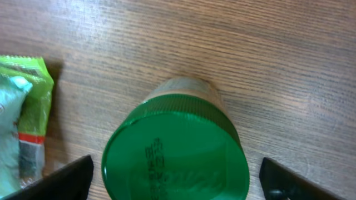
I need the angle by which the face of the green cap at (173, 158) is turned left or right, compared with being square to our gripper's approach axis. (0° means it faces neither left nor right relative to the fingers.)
5° left
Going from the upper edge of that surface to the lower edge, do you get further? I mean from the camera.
yes
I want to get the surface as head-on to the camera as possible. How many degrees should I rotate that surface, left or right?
turn it 8° right
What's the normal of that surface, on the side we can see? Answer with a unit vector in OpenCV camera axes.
(-0.09, 0.27, -0.96)
